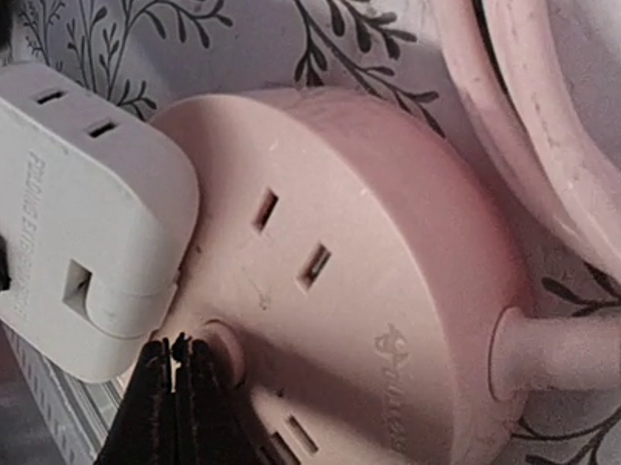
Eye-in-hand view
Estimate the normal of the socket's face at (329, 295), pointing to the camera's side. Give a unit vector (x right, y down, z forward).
(-0.63, 0.20, -0.75)

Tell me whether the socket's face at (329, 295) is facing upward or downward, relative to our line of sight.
downward

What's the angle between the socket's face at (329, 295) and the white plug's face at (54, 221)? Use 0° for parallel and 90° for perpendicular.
26°

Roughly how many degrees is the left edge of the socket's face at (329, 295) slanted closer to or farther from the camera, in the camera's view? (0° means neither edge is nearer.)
farther from the camera by 39°

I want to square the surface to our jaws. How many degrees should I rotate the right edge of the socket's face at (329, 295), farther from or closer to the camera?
turn it farther from the camera by 54°

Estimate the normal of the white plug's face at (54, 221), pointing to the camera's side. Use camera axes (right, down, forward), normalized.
(-0.29, 0.49, -0.82)

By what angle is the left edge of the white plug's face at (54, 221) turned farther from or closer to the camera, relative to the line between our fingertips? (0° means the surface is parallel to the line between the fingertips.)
farther from the camera by 31°

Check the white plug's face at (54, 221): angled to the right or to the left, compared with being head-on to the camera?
to the left

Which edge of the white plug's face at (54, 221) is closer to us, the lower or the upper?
the upper edge

